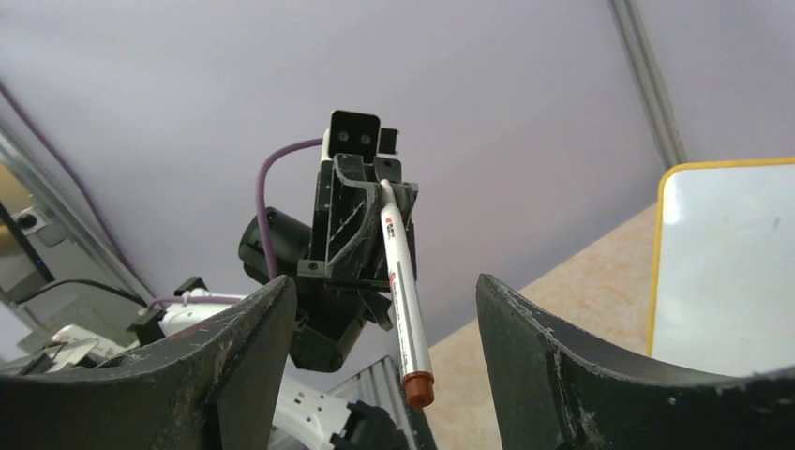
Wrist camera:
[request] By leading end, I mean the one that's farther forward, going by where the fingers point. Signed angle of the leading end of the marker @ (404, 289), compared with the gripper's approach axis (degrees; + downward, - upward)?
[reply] 12
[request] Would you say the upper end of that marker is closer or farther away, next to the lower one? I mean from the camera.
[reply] Farther away
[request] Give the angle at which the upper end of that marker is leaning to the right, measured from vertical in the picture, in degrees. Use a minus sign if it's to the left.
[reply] -10
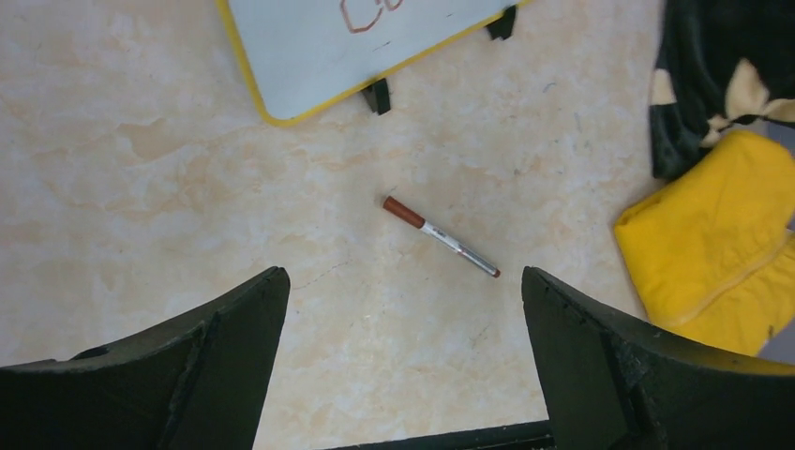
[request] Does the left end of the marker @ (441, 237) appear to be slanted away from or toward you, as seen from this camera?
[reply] Toward me
